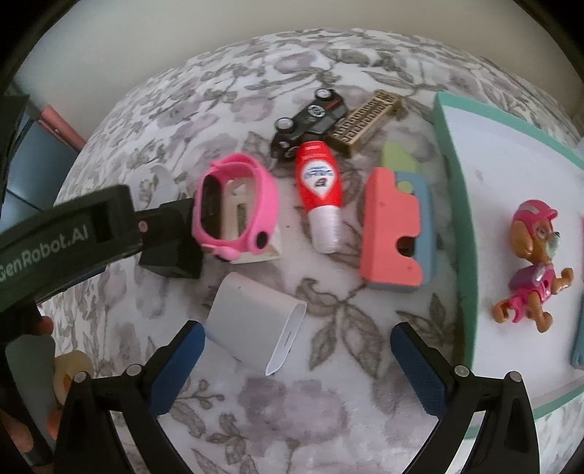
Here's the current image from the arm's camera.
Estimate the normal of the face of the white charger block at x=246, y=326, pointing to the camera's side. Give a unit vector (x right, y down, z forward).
[-0.35, -0.29, -0.89]
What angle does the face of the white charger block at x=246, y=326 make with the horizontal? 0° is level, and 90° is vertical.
7°
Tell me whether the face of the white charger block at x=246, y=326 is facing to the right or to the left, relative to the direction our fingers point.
left
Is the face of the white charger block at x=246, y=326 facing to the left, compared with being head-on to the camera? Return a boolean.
true
